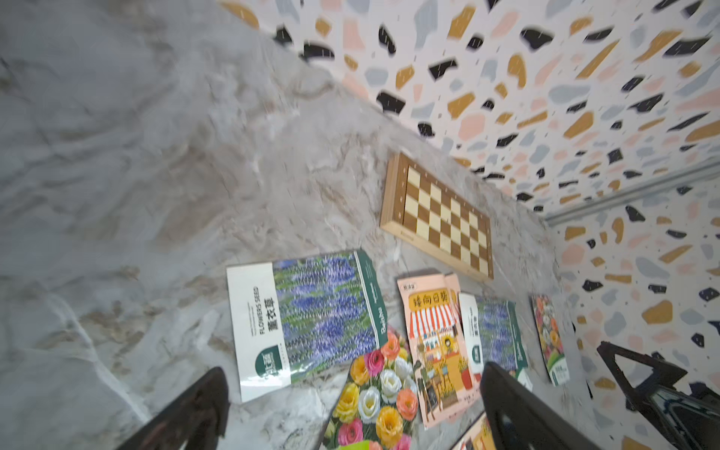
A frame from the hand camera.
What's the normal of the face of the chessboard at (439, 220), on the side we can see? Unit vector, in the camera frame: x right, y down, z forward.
[0.56, -0.35, -0.75]
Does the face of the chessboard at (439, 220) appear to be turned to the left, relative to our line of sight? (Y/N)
N
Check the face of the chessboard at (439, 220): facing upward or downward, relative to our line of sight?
Up
